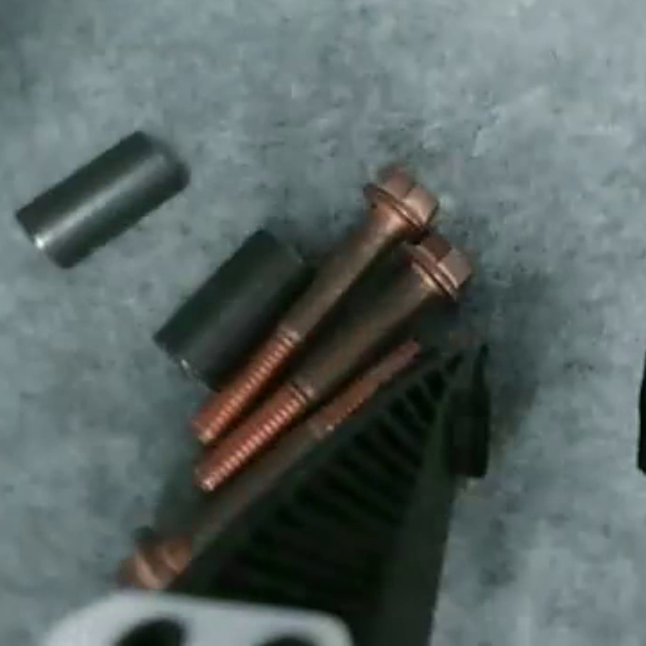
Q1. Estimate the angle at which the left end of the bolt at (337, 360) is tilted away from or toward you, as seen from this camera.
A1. 2° away from me

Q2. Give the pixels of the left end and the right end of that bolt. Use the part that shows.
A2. (198, 485) and (459, 250)

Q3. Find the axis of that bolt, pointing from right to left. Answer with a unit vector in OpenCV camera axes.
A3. x=-0.74, y=0.67, z=0.02

